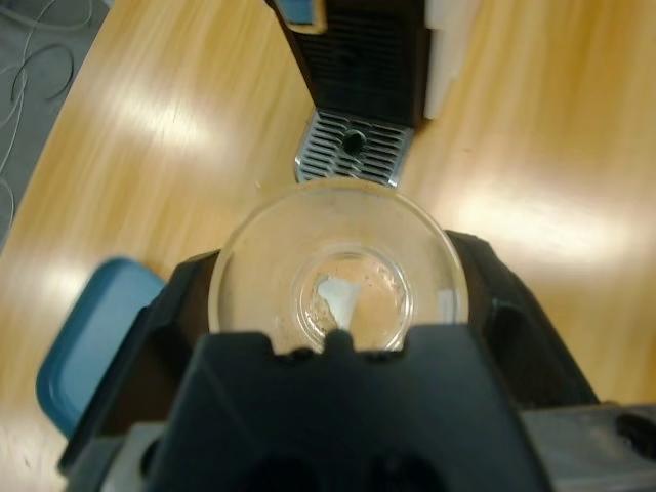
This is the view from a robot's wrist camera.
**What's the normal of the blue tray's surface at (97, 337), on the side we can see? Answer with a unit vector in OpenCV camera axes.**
(-0.20, -0.19, -0.96)

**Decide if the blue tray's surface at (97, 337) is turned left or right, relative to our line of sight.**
Left

